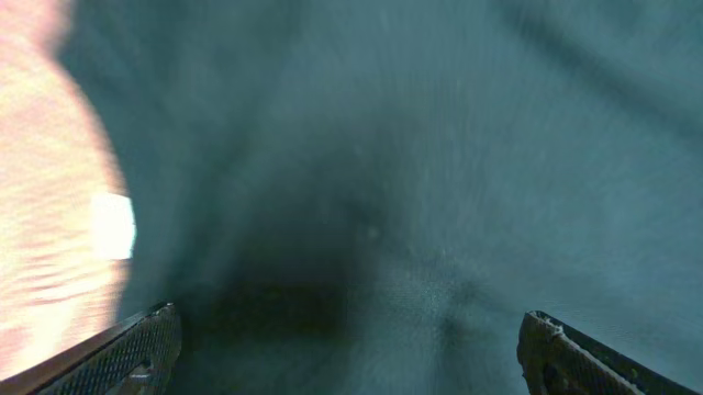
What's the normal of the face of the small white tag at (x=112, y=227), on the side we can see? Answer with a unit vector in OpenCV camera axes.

(0.01, -0.12, -0.99)

